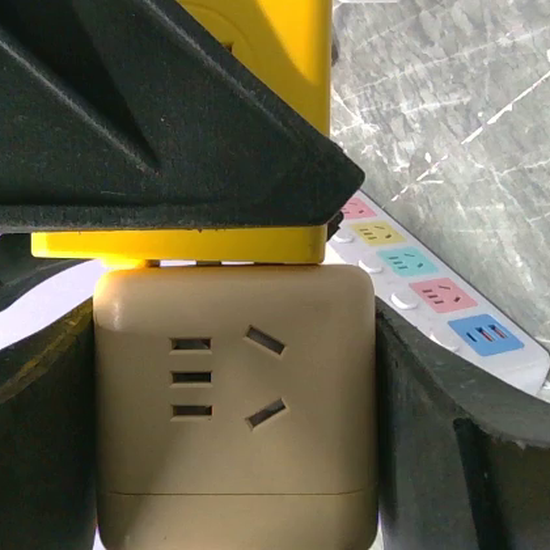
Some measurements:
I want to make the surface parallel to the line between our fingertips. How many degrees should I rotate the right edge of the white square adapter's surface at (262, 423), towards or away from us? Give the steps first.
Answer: Normal (right, down, forward): x=-0.01, y=0.02, z=-1.00
Line between the fingertips: x=1.00, y=0.01, z=0.01
Result: turn it away from us by 1°
